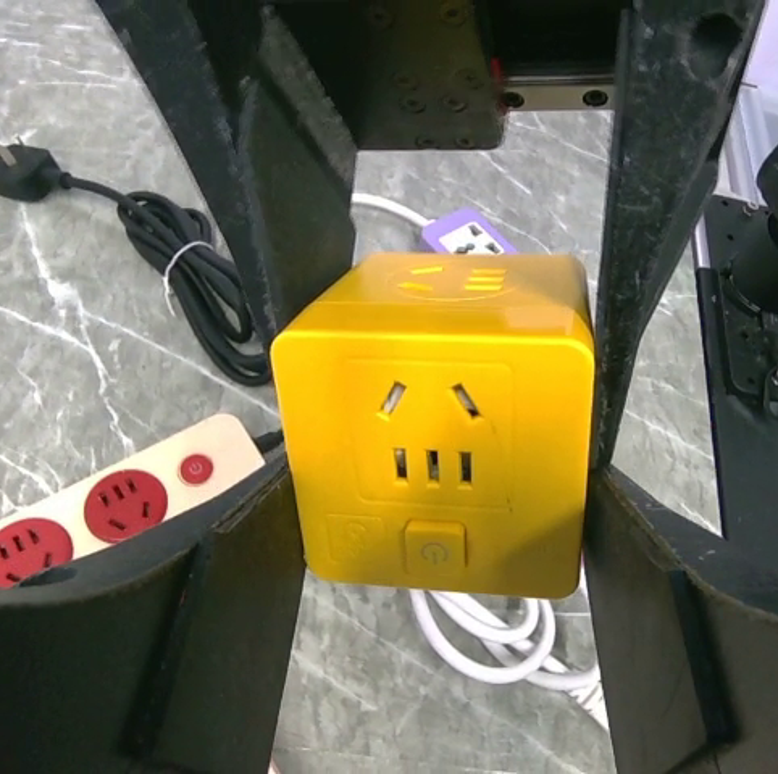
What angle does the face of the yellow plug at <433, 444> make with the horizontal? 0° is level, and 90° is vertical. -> 57 deg.
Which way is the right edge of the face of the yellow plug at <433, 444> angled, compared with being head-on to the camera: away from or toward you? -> Toward.
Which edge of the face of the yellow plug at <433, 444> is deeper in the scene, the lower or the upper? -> Lower.
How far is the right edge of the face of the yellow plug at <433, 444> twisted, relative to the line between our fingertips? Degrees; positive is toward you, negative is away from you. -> 6
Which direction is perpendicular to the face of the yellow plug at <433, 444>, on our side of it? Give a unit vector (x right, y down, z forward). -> (-0.23, 0.41, -0.88)
